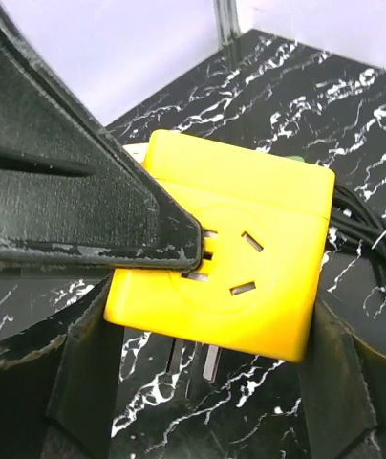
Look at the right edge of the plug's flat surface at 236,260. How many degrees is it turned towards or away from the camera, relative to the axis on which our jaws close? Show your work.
Normal (right, down, forward): [-0.02, -0.15, -0.99]
Line between the fingertips: [1.00, -0.01, -0.06]
Result: 2° away from the camera
